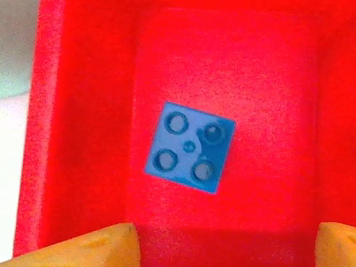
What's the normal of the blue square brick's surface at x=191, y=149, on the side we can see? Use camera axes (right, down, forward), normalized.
[-0.12, -0.10, -0.99]

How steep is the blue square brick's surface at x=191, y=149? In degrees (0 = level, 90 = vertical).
6 degrees

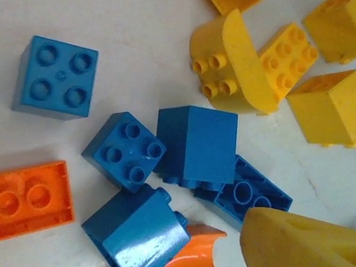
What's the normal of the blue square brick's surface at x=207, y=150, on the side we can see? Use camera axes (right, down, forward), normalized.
[0.55, -0.01, -0.84]

